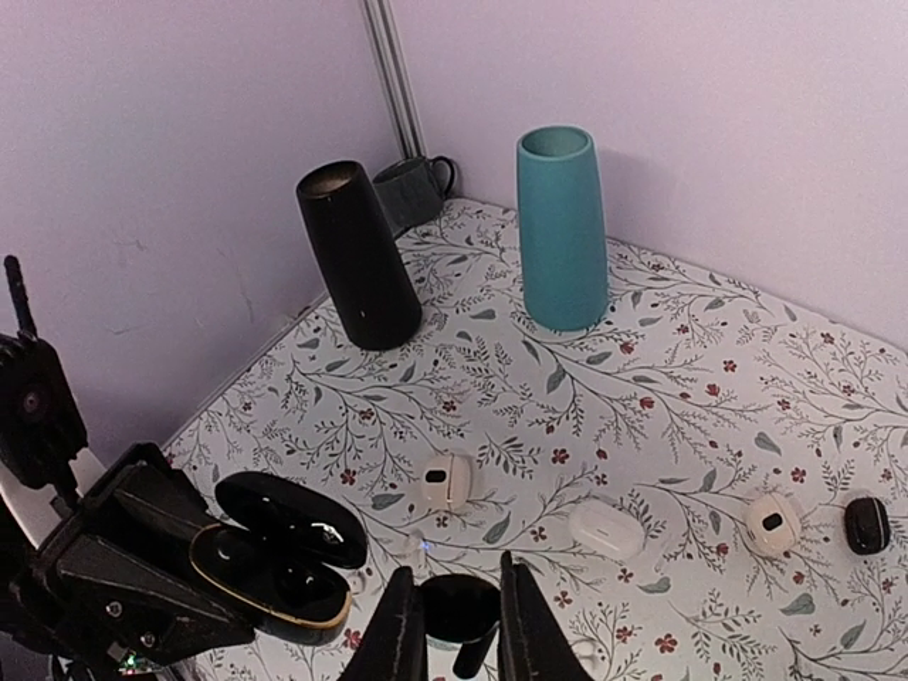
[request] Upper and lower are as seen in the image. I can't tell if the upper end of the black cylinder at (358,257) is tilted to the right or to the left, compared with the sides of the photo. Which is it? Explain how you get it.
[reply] Ends: upper (320,168); lower (397,346)
Result: to the left
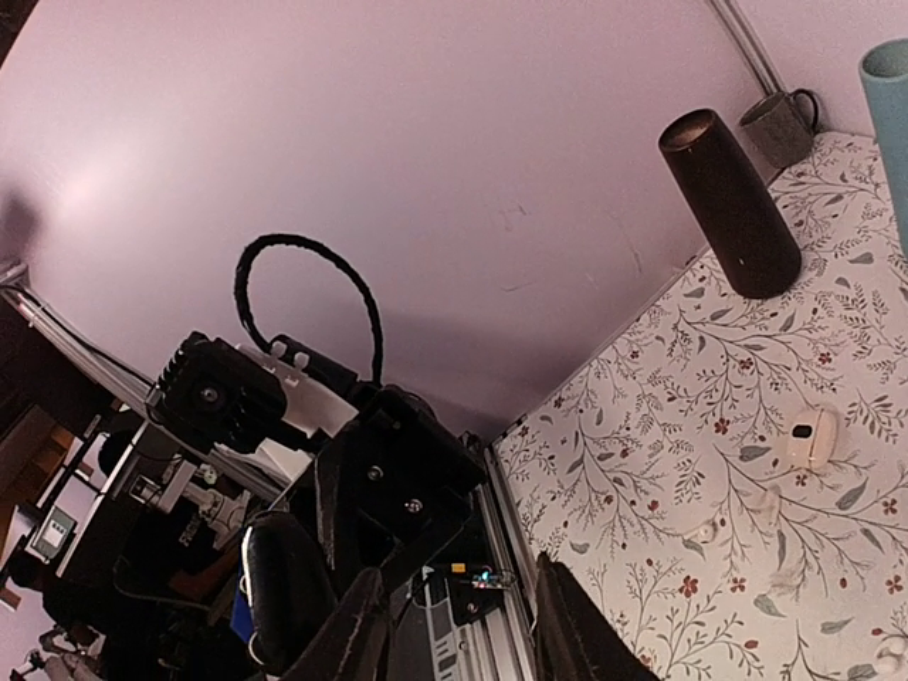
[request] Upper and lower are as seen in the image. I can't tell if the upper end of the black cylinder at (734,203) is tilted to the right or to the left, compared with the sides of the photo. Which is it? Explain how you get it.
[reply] Ends: upper (681,117); lower (780,294)
Result: to the left
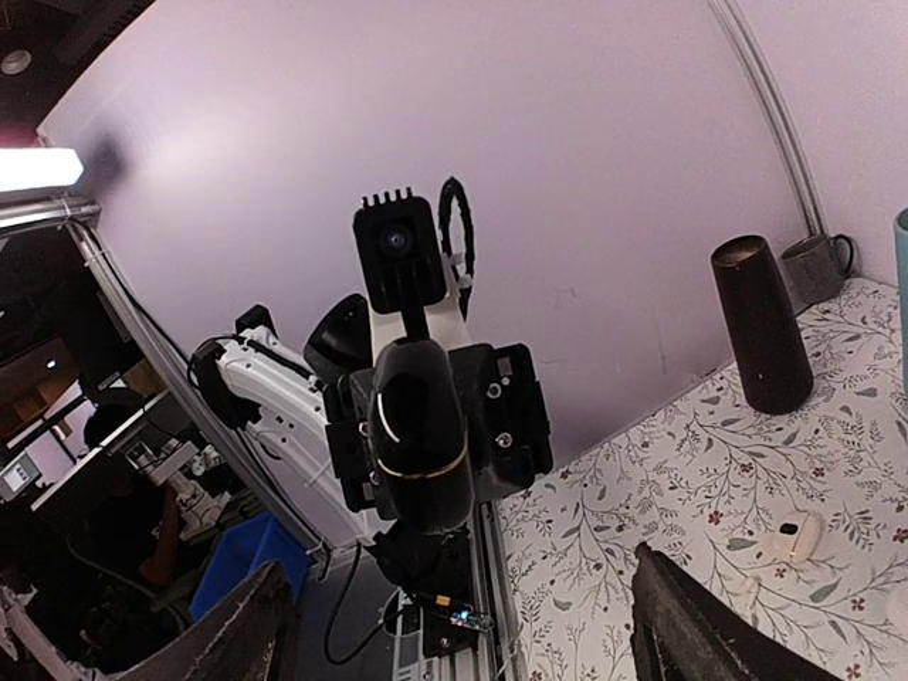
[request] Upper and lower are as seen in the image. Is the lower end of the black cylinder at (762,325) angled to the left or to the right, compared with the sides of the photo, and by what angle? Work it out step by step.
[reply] Ends: lower (786,412); upper (732,240)
Result: to the right by 18 degrees
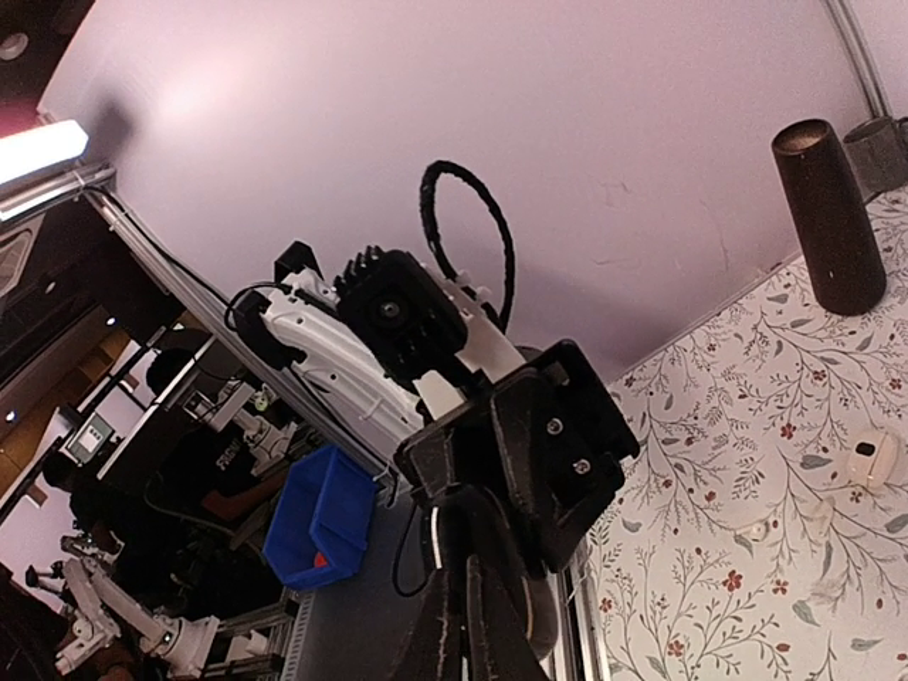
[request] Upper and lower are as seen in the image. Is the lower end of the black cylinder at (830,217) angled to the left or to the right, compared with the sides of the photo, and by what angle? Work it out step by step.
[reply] Ends: lower (855,315); upper (796,123)
Result: to the right by 17 degrees
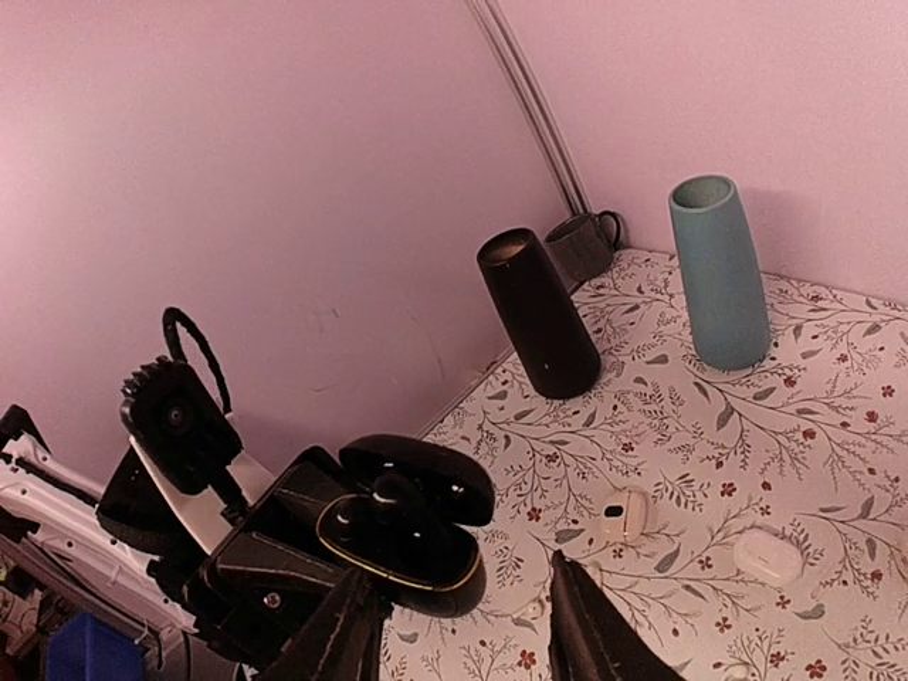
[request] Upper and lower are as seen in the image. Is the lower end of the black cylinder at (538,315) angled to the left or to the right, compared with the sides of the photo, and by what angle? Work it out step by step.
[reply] Ends: lower (577,395); upper (497,235)
Result: to the right by 26 degrees
